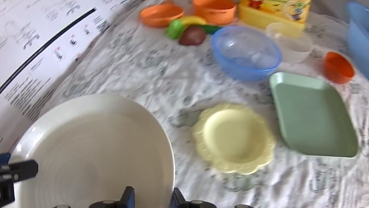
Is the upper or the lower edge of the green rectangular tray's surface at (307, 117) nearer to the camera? lower
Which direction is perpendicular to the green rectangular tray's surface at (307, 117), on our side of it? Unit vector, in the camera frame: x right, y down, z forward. [-0.02, -0.65, -0.76]
